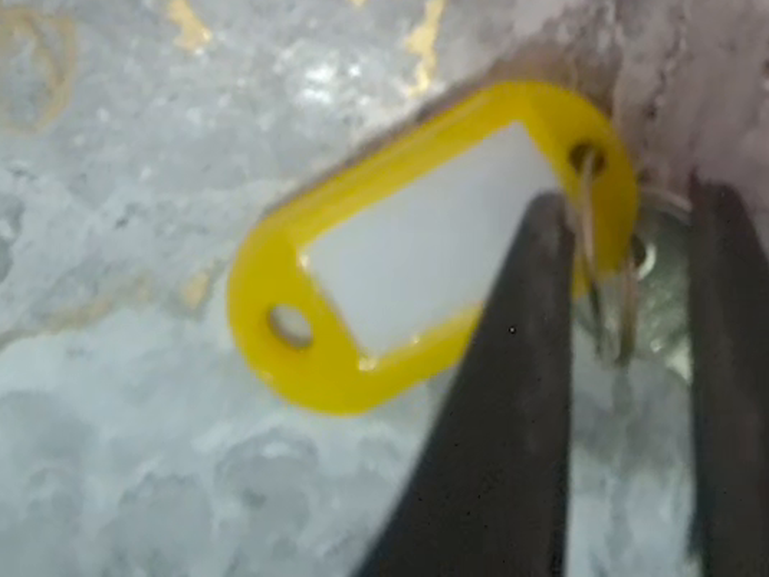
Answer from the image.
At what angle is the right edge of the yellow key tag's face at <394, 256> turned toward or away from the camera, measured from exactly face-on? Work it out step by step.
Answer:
Normal (right, down, forward): (-0.31, 0.54, -0.78)
Result: Toward by 21°.
